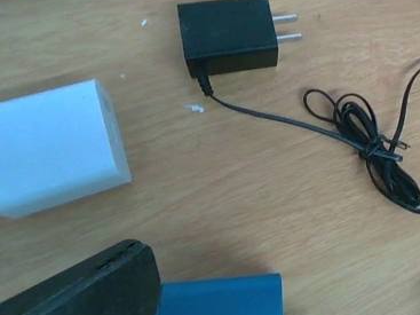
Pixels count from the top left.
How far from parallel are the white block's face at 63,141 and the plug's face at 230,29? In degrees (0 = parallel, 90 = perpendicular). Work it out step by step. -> Normal (right, down, forward): (-0.11, -0.22, -0.97)
Other normal: (-0.10, -0.24, -0.97)
Result: 1°
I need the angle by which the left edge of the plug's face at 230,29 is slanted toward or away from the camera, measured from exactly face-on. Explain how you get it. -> Normal (right, down, forward): (-0.10, -0.24, -0.97)
Result: 3° away from the camera
